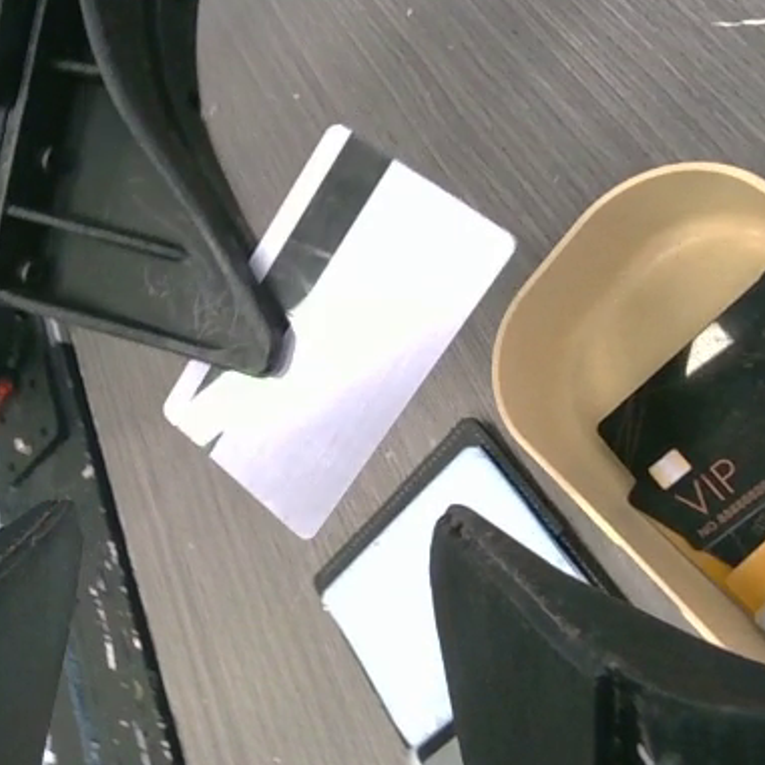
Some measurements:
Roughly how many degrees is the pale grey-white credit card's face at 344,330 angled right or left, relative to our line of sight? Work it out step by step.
Normal (right, down, forward): x=-0.36, y=-0.02, z=-0.93
Result: left by 23°
